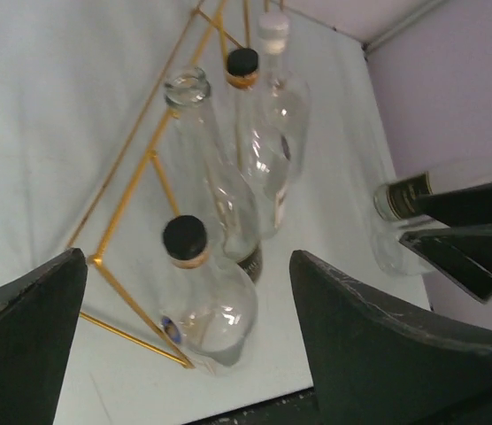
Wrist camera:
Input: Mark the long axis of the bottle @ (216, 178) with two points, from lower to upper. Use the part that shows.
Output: (256, 282) and (175, 70)
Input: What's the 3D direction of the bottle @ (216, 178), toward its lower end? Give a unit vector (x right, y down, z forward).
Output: [0.22, 0.65, 0.72]
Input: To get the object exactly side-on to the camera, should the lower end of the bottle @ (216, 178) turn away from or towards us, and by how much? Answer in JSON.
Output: {"turn": "towards", "degrees": 44}
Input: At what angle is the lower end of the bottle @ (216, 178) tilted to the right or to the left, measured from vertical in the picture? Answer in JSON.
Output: {"direction": "right", "degrees": 21}
